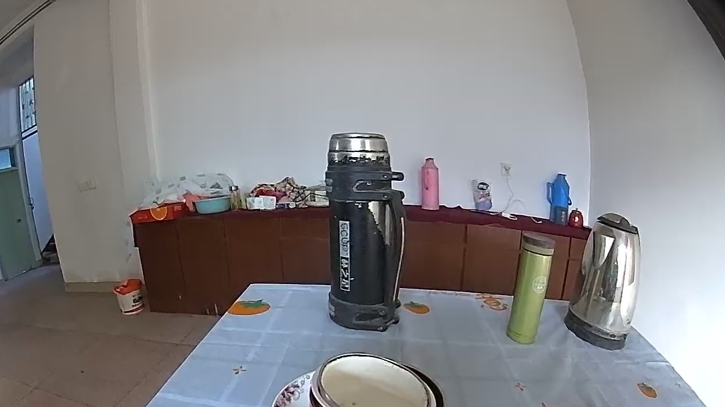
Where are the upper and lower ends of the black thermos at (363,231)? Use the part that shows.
(355,132) and (366,331)
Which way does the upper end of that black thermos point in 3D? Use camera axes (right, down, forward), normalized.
x=-0.05, y=-0.99, z=-0.11
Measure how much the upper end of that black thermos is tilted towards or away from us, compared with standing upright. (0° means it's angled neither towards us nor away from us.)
0°.
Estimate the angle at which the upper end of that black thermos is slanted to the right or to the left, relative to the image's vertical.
Left by 3°.
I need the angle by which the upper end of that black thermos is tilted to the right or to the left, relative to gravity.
Left by 3°.
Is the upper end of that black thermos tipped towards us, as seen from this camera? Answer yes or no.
Yes.
